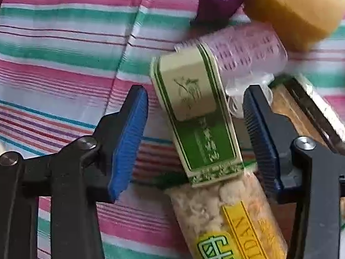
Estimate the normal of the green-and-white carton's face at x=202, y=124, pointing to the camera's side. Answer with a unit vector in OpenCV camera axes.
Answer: x=0.01, y=0.47, z=-0.88
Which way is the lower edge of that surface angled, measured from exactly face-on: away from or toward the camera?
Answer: Away.
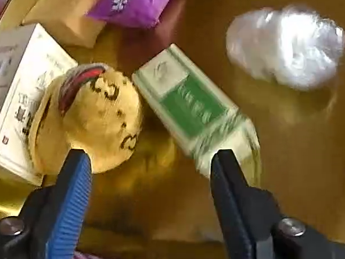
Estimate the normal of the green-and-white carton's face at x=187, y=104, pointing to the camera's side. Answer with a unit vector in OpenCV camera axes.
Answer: x=-0.31, y=-0.42, z=-0.85
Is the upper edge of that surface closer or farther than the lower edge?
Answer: Farther.
